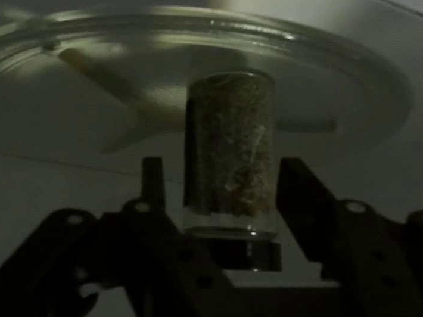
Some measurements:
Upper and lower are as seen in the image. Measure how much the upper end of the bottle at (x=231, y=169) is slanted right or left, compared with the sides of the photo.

0 degrees

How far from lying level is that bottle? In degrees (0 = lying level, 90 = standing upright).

86 degrees

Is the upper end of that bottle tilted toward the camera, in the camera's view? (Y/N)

N

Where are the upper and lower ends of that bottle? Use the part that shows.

(x=230, y=72) and (x=231, y=270)

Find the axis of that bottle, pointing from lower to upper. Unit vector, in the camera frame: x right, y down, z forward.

x=0.01, y=-0.95, z=0.32

